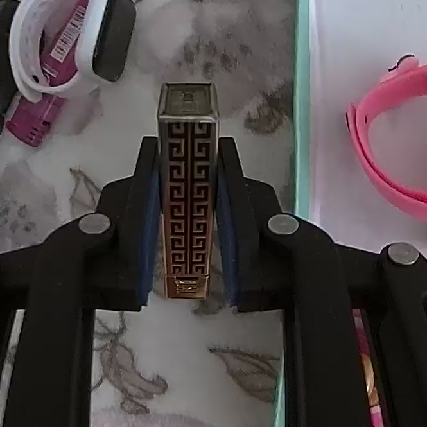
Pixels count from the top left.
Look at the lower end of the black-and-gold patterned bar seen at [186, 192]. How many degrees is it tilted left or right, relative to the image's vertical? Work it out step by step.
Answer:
Ends: lower [185, 300]; upper [188, 82]
Result: 1° left
